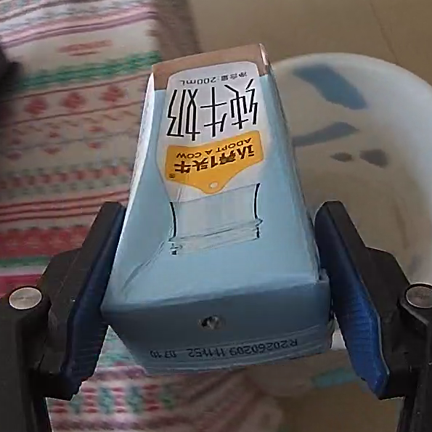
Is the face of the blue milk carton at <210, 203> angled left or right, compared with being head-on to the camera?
left

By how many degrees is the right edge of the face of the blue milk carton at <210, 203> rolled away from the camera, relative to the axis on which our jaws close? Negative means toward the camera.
-9

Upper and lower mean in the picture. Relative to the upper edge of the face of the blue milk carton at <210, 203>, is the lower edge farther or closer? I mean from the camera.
closer

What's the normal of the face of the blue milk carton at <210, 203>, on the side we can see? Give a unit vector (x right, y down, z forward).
[-0.17, -0.66, -0.74]

